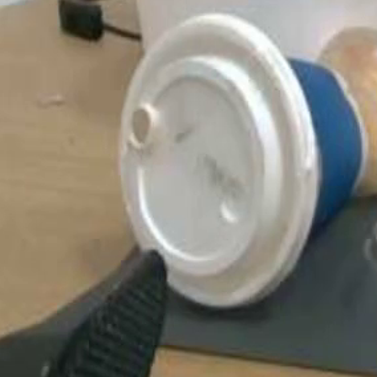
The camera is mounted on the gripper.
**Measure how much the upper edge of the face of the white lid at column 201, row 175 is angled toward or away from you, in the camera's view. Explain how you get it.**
Normal (right, down, forward): (-0.56, 0.08, -0.83)
Result: toward by 5°

